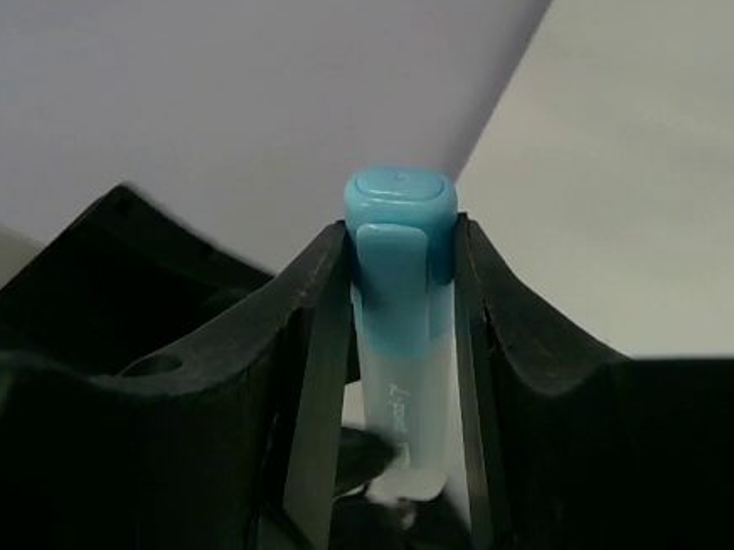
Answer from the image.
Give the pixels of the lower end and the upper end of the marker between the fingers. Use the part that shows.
(416, 501) and (395, 166)
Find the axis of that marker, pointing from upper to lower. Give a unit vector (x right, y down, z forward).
x=0.08, y=0.69, z=0.72
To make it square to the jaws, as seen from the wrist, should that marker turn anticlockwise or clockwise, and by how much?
0 degrees
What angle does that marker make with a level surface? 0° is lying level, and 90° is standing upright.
41 degrees
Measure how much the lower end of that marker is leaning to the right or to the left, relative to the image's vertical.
Right by 4 degrees
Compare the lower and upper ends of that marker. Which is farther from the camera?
Lower
